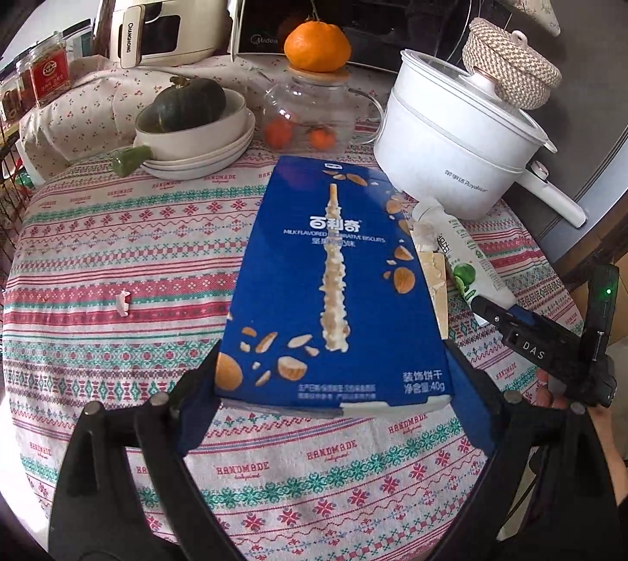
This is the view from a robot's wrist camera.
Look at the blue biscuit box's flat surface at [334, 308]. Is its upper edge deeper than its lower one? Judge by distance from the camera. Yes
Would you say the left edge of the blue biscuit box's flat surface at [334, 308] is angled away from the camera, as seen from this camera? No
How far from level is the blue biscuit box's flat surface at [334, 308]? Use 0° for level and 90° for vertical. 11°
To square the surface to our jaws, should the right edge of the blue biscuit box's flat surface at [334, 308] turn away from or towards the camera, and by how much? Turn it towards the camera by 7°
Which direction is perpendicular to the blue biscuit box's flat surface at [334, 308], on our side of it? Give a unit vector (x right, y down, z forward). x=0.08, y=-0.64, z=-0.77
